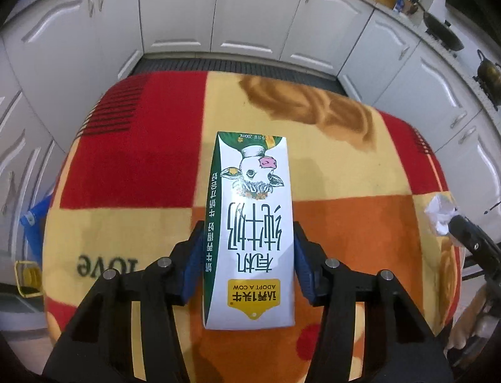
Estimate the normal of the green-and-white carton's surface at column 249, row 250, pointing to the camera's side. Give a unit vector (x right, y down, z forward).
(0.11, -0.31, -0.94)
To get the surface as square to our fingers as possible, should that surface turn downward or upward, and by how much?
turn it down by 37 degrees
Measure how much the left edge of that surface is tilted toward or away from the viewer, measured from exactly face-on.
toward by 6 degrees
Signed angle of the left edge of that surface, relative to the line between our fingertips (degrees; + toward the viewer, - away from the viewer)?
5
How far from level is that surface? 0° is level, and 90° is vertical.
6 degrees
